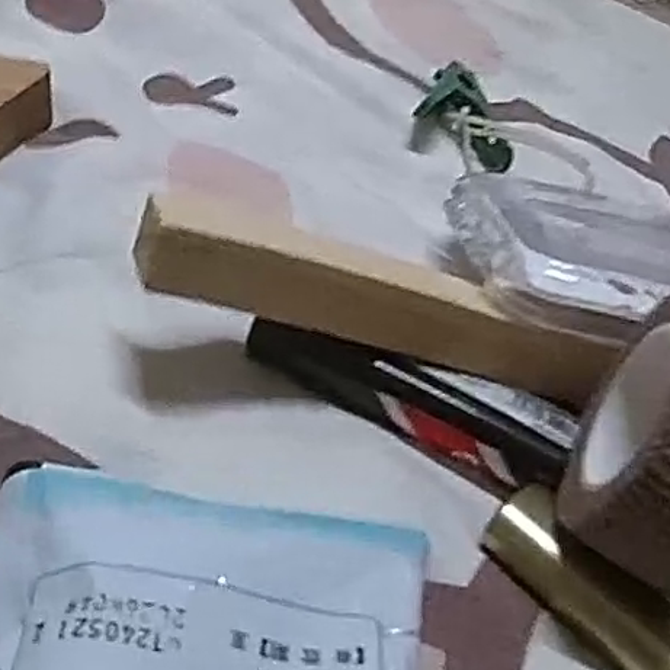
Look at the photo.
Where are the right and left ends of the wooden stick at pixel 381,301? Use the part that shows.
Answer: 617,389 and 137,232
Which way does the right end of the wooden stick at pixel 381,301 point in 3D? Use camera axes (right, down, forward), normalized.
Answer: [0.89, 0.25, 0.37]
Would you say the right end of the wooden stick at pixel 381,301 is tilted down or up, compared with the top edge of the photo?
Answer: Down.
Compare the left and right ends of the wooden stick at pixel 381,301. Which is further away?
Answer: The right end.
